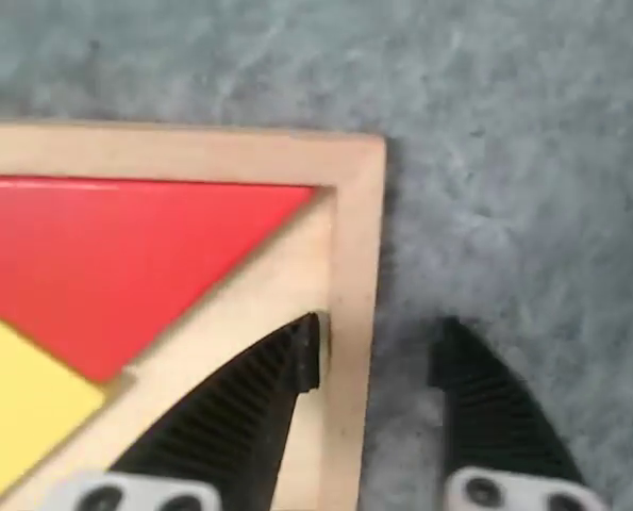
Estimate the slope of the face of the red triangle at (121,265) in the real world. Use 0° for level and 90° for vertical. 2 degrees
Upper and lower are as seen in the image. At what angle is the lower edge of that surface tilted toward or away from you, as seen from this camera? 26 degrees away
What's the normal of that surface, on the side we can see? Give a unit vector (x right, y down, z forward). (0.00, 0.39, -0.92)
